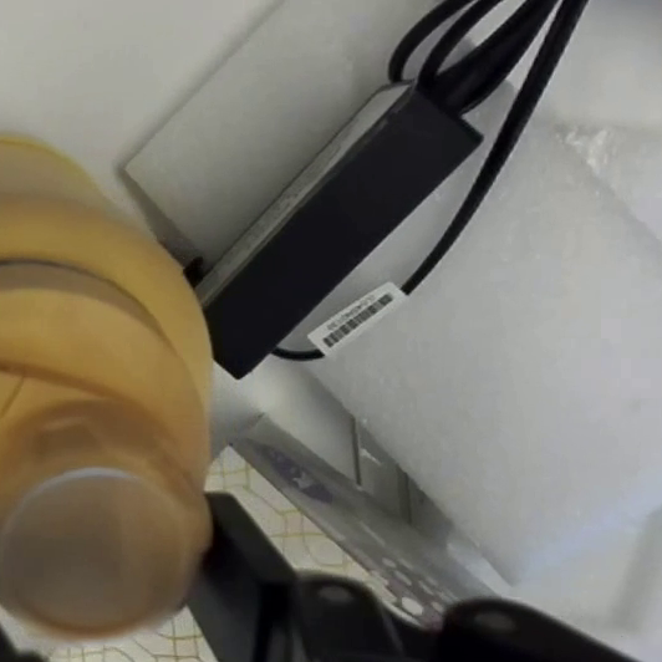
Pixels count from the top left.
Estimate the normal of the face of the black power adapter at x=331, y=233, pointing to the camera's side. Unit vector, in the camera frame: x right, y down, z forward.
[0.24, 0.24, -0.94]

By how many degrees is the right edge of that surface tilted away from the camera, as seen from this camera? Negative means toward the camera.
14

